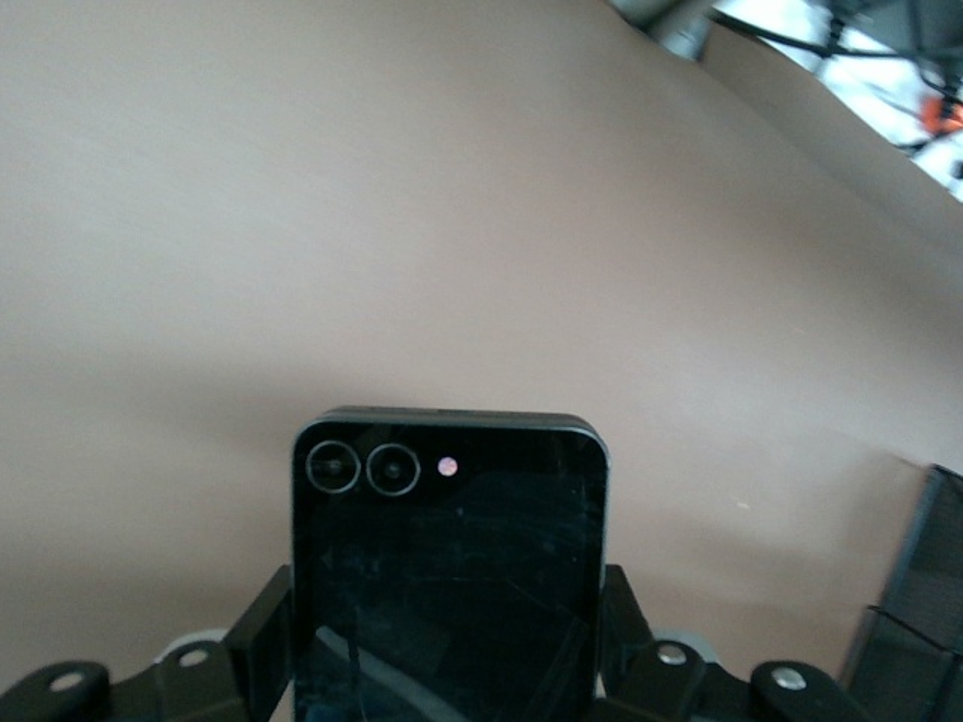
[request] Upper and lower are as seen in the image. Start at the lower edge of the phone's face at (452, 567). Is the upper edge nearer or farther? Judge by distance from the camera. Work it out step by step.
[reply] Normal (right, down, forward): x=0.01, y=0.09, z=-1.00
Result: Nearer.
